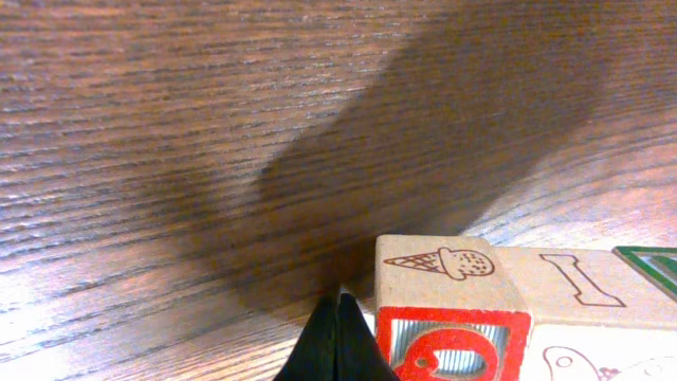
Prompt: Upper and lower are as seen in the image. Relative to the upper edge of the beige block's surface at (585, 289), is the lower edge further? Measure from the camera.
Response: no

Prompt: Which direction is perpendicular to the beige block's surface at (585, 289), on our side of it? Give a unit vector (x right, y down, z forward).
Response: x=0.04, y=-0.93, z=-0.37

